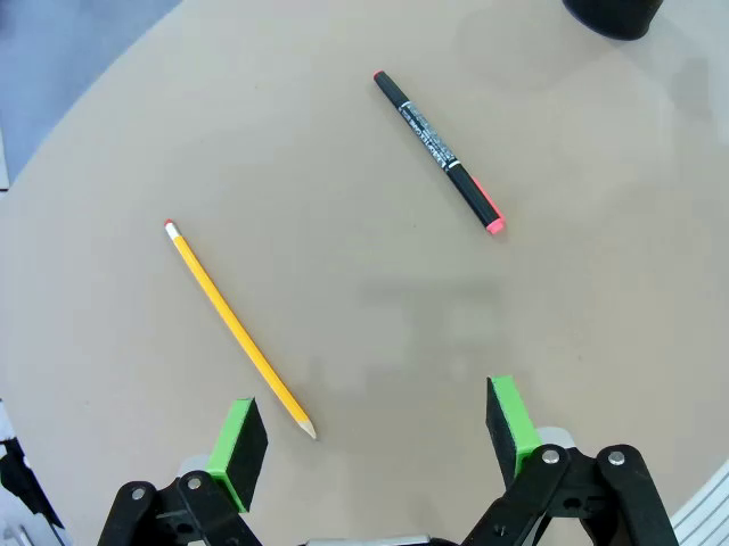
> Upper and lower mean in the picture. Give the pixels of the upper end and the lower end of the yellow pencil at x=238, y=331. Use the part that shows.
x=167, y=220 and x=317, y=437
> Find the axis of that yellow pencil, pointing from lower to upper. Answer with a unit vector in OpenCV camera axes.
x=-0.62, y=-0.76, z=0.19
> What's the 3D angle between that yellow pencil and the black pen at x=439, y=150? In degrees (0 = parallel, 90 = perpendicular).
6°
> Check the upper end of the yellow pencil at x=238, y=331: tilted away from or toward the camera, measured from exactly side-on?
away from the camera
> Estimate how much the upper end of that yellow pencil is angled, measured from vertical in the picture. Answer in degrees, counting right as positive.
-35
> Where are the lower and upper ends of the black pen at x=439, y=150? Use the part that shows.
x=500, y=230 and x=375, y=74
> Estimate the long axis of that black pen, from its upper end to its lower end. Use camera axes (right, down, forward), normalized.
x=0.54, y=0.82, z=-0.19
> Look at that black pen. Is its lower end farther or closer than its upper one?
closer
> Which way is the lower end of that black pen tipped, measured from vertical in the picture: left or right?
right
